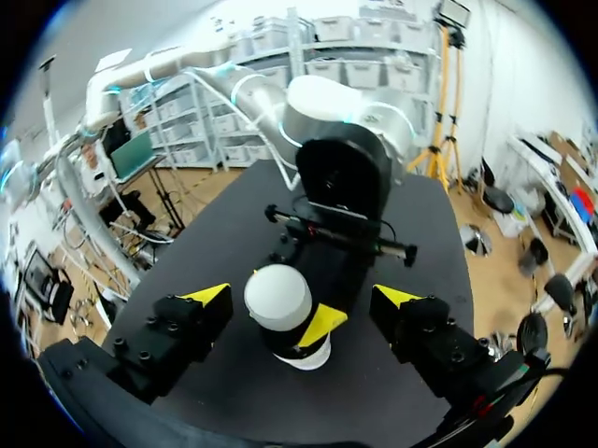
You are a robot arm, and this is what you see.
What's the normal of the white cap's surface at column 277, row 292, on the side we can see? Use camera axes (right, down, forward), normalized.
(-0.15, -0.69, -0.71)

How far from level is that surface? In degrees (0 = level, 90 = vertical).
3°

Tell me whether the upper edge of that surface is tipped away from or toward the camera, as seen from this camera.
Away from the camera

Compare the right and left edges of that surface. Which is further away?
The left edge

